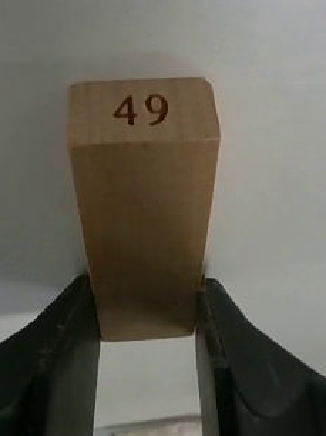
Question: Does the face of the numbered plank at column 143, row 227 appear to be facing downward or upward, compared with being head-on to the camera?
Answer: down

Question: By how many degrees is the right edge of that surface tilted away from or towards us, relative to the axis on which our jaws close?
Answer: away by 4°

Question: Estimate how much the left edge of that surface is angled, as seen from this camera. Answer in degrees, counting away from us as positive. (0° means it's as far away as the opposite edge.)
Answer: -4

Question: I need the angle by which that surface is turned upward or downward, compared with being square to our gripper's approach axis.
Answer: down by 5°

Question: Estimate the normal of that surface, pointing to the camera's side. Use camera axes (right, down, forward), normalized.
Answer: [0.06, 0.82, -0.57]

